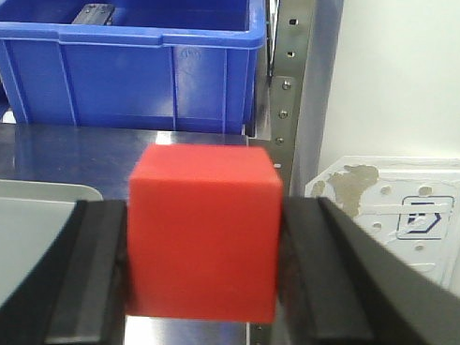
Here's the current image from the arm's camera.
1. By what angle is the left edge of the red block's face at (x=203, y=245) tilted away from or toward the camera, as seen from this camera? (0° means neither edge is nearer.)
Toward by 3 deg.
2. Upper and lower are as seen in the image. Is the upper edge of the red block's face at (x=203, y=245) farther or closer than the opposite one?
Closer.
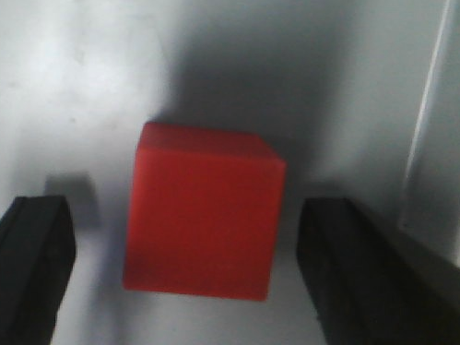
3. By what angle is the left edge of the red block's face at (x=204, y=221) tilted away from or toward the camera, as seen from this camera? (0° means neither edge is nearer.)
Toward by 4 deg.
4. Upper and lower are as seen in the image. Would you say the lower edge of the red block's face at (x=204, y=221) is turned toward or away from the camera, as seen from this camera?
Away.
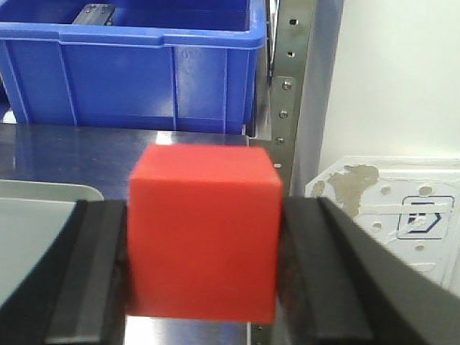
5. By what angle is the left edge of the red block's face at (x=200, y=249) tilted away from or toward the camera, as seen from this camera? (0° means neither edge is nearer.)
Toward by 4 deg.
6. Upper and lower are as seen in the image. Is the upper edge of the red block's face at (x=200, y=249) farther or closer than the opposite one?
Closer.
